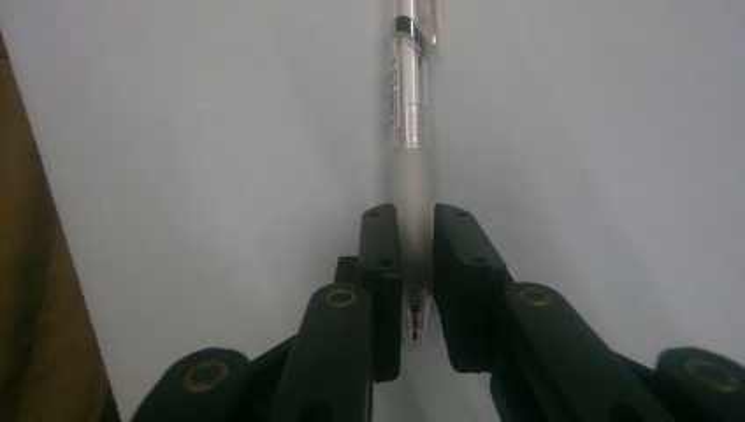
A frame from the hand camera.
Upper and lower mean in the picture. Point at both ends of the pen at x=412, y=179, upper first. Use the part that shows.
x=404, y=0 and x=420, y=347

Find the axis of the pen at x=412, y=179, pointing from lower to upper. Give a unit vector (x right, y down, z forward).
[-0.02, -0.96, 0.27]

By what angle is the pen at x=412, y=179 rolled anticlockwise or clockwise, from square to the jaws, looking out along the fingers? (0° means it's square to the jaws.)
Anticlockwise by 1 degree

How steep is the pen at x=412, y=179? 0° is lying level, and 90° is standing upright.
4 degrees

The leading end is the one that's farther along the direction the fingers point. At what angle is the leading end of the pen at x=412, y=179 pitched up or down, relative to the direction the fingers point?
Up by 56 degrees

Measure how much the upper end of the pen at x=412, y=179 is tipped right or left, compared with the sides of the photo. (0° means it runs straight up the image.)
Left by 3 degrees

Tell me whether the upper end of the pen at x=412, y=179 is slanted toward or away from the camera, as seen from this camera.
Away from the camera

